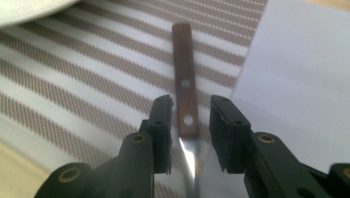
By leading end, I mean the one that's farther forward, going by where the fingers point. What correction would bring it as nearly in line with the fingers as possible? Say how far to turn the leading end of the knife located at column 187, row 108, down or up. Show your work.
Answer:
Ends: upper column 180, row 23; lower column 194, row 197
Axis, lower to upper (right, down, forward): [-0.04, -0.90, 0.43]
Fingers: [-0.01, -0.30, 0.96]
Result: turn it 47° down
